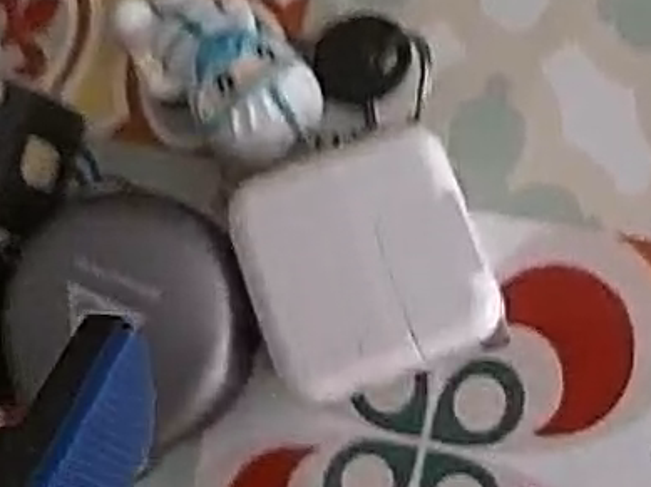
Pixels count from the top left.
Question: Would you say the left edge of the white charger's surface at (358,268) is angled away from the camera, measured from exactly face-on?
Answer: yes

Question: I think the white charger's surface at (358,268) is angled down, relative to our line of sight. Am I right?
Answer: no

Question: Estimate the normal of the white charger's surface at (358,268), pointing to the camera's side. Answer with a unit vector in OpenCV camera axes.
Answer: x=-0.19, y=-0.16, z=-0.97

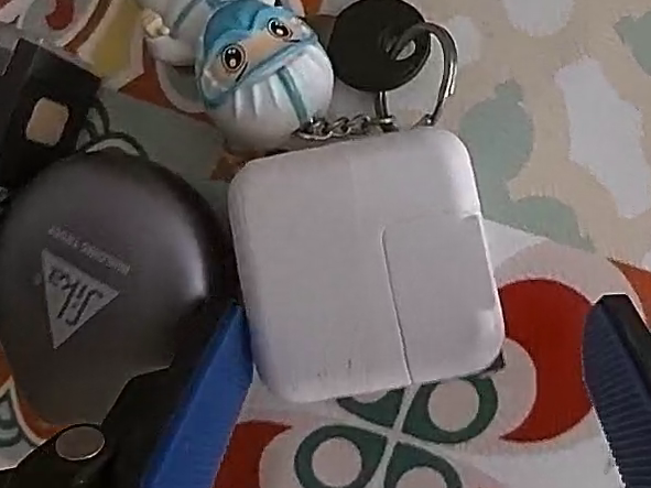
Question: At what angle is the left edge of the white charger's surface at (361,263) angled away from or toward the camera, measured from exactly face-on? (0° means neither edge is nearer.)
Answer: away by 6 deg

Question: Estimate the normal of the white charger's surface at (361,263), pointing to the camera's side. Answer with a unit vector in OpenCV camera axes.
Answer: x=-0.16, y=-0.03, z=-0.99

